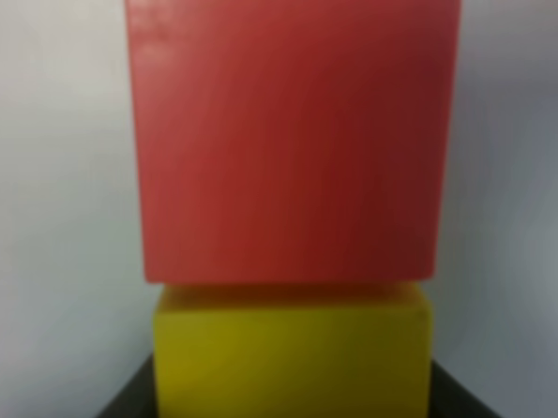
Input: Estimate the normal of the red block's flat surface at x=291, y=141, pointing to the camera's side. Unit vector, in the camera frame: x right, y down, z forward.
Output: (0.06, 0.25, -0.97)
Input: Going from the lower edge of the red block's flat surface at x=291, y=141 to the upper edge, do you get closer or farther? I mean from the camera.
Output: closer
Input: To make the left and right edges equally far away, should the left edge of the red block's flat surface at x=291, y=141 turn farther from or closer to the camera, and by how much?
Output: turn it 5° farther from the camera
